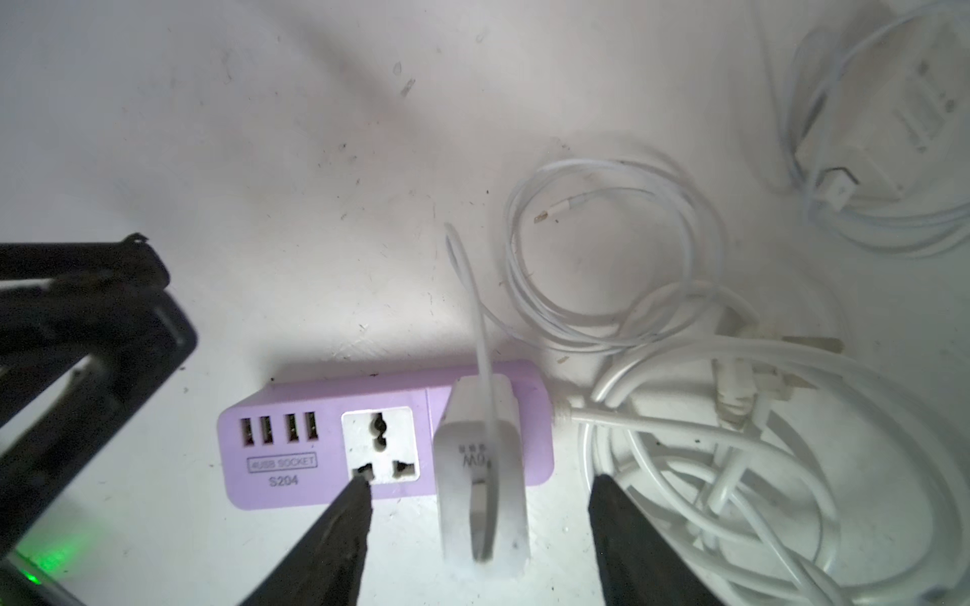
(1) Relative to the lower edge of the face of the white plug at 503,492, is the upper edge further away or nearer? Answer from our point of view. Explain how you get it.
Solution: Normal (right, down, forward): [-0.04, 0.08, -1.00]
Result: Nearer.
